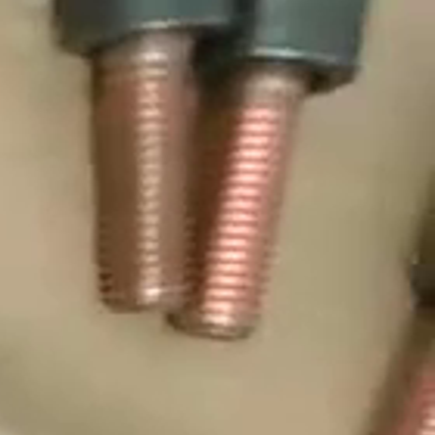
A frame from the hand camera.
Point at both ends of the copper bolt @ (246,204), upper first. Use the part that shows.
(270,63) and (222,339)
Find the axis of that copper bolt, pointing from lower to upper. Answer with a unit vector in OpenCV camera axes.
(0.11, -0.98, 0.16)
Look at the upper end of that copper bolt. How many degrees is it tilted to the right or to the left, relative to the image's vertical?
10 degrees right
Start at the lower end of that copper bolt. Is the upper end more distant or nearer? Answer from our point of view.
more distant
